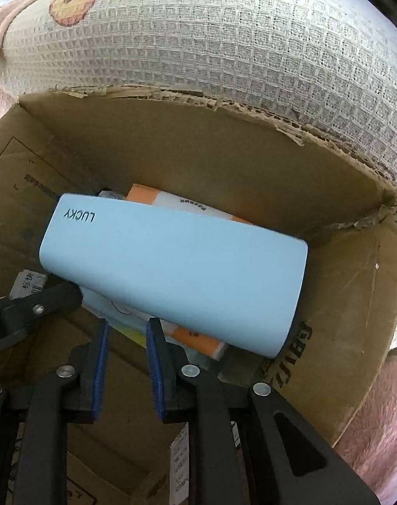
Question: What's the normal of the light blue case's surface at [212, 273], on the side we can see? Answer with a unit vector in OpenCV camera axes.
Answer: (-0.18, -0.22, -0.96)

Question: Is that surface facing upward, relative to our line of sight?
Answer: Yes

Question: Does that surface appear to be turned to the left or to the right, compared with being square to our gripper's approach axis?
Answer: To the left

